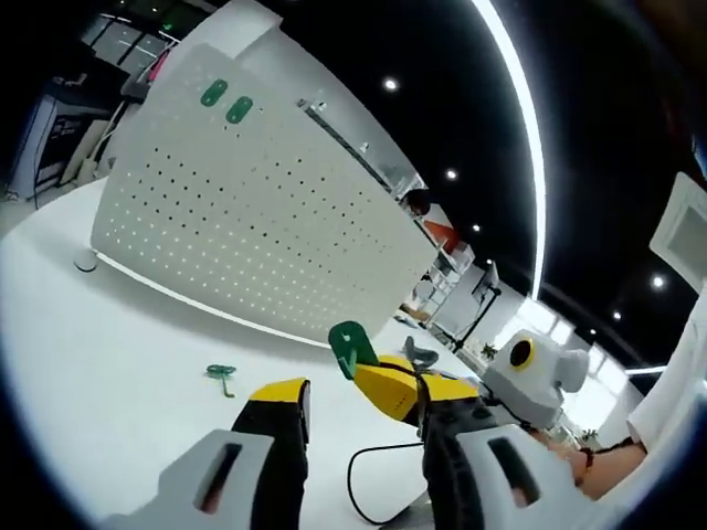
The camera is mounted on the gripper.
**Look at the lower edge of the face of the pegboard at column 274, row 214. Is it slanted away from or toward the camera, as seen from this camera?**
away

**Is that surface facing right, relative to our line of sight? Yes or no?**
yes

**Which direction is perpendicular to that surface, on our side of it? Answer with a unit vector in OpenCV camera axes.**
[0.48, 0.45, -0.75]

